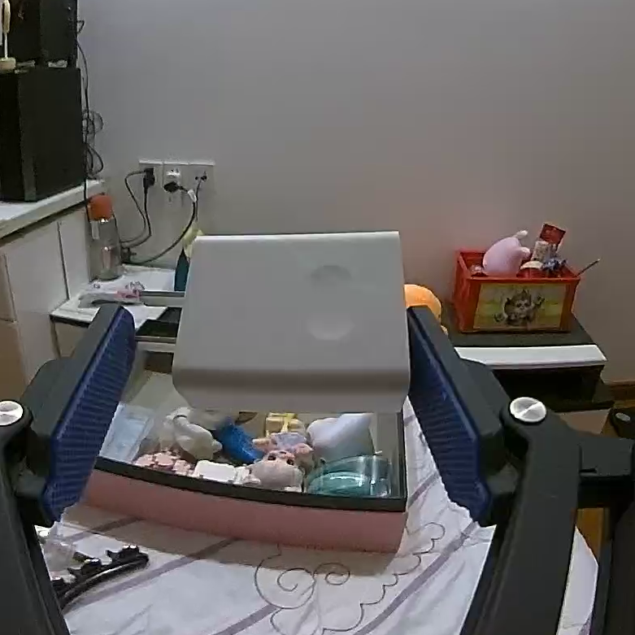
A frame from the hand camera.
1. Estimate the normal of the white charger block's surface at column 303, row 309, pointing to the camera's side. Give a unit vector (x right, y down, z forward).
(0.00, -0.44, -0.90)
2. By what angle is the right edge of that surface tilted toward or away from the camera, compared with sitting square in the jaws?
Toward by 6°.
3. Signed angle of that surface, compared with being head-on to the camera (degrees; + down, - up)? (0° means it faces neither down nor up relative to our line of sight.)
-27
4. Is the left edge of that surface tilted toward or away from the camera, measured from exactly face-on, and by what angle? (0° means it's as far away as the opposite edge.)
Away by 2°.
